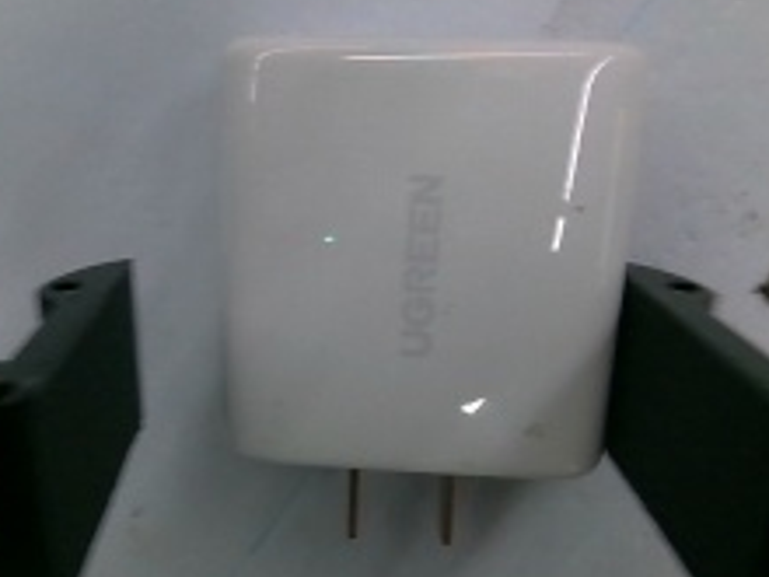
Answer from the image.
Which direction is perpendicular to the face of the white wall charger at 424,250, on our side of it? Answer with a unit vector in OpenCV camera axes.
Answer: x=0.02, y=0.18, z=-0.98
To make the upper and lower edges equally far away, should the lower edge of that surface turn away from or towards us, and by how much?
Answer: turn it 8 degrees towards us
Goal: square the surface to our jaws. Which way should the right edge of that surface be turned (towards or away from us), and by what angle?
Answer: turn it 5 degrees away from us
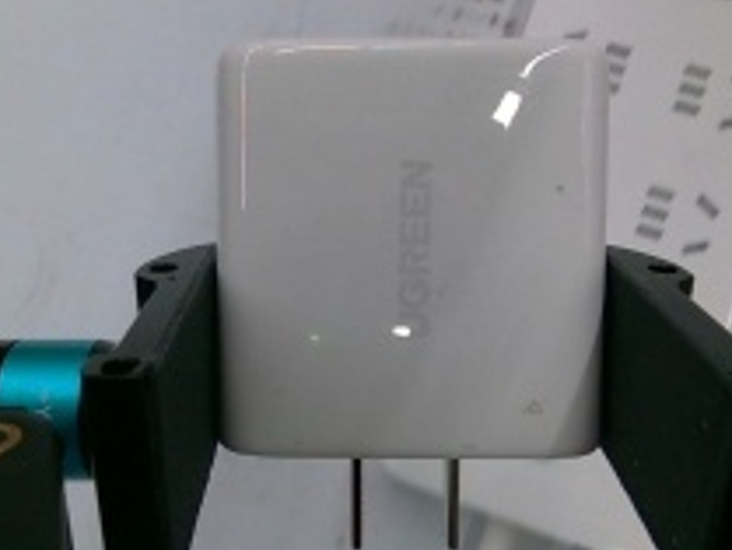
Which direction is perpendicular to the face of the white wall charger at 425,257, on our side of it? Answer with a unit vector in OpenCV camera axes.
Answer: x=-0.01, y=0.03, z=-1.00
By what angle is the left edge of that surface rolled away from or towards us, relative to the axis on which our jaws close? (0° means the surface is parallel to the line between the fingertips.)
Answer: 3 degrees away from us
